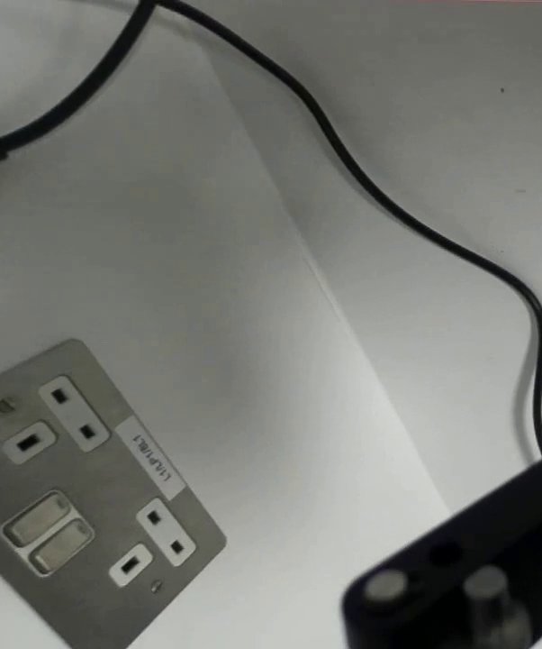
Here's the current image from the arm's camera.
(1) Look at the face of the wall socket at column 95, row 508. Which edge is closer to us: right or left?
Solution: the left edge
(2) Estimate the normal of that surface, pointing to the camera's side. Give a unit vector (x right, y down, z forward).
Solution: x=0.62, y=-0.15, z=-0.77
